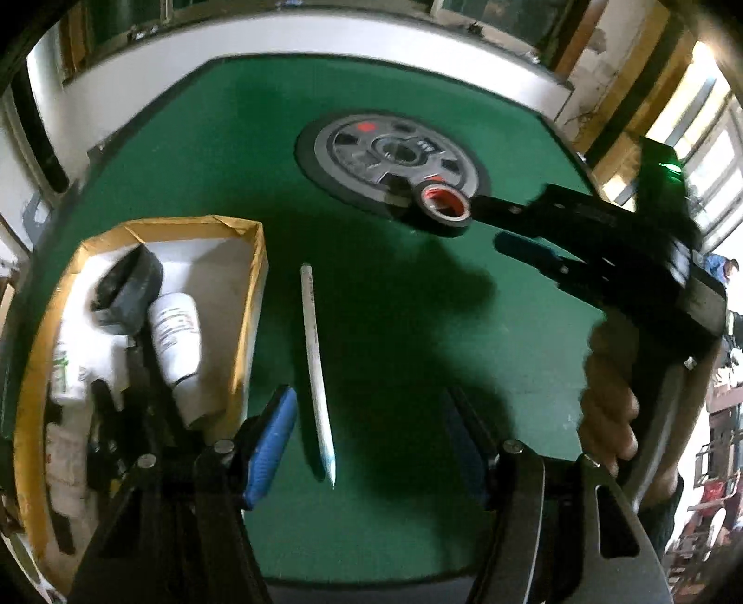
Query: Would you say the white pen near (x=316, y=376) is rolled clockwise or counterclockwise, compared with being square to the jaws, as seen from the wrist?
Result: Counterclockwise.
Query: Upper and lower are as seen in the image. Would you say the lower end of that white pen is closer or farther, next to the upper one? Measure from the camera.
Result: Closer.
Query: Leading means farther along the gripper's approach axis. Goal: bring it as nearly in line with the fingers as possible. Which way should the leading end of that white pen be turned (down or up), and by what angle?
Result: Turn it 52 degrees down.
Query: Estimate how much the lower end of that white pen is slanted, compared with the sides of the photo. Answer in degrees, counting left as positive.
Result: -7
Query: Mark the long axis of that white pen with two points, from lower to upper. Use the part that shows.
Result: (x=333, y=487) and (x=305, y=263)
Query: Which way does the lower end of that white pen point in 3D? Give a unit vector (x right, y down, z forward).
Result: x=0.17, y=0.89, z=-0.42
